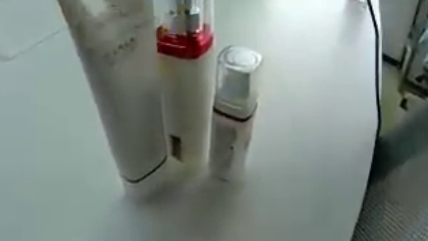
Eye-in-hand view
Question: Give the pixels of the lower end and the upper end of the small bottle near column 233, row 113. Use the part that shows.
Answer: column 224, row 180 and column 238, row 46

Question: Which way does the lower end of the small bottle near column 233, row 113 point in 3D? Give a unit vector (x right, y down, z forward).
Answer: (-0.05, 0.75, 0.66)

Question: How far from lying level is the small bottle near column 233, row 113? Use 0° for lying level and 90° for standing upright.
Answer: 89°

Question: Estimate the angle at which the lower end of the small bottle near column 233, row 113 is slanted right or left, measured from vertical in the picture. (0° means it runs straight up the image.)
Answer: 6° left

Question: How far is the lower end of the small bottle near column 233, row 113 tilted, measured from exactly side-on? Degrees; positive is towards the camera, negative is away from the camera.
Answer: -42

